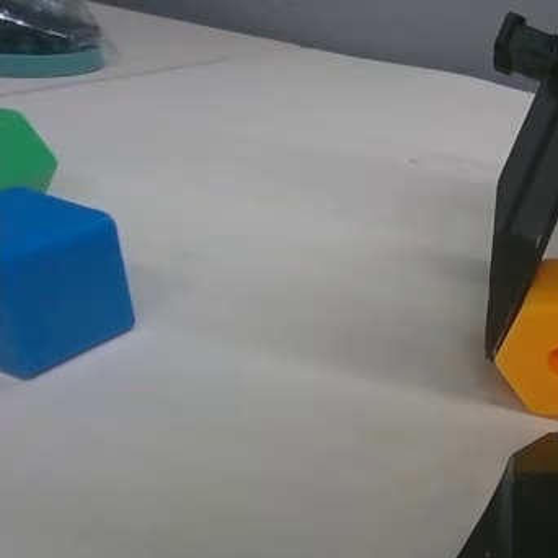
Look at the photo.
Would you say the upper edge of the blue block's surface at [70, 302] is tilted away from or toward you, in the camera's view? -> toward me
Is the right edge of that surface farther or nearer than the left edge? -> farther
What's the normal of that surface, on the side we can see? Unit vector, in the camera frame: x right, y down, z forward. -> (0.78, 0.25, -0.58)
